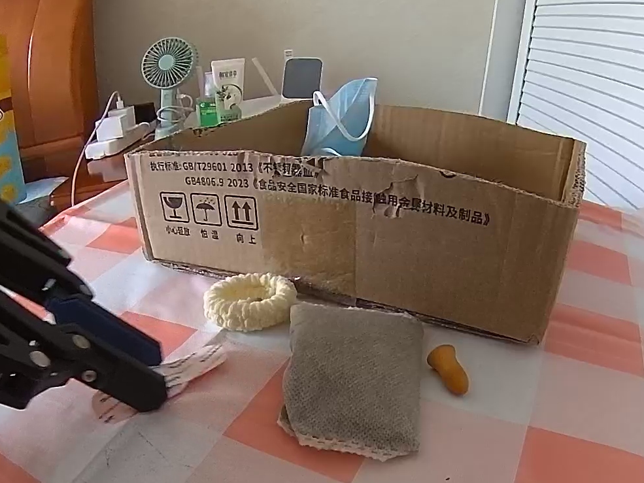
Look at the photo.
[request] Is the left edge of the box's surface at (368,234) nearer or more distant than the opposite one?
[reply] More distant.
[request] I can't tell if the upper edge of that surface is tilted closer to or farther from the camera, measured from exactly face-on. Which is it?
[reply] Closer.
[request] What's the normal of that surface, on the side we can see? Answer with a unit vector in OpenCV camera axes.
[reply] x=-0.44, y=0.38, z=-0.81
